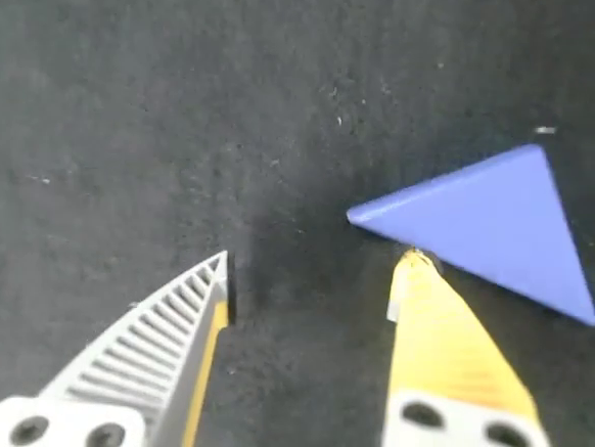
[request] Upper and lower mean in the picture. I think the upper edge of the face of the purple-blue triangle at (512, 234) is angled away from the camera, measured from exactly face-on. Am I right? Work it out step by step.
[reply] Normal (right, down, forward): [-0.04, 0.27, -0.96]
Result: no
